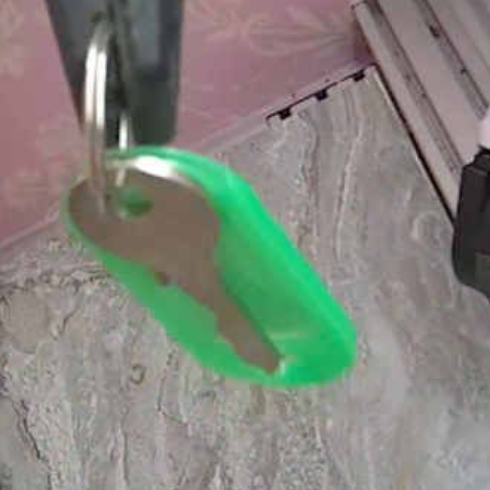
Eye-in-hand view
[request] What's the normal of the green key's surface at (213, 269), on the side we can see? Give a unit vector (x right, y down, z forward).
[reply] x=0.04, y=0.78, z=-0.62
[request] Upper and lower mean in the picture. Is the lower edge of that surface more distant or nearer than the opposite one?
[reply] More distant.
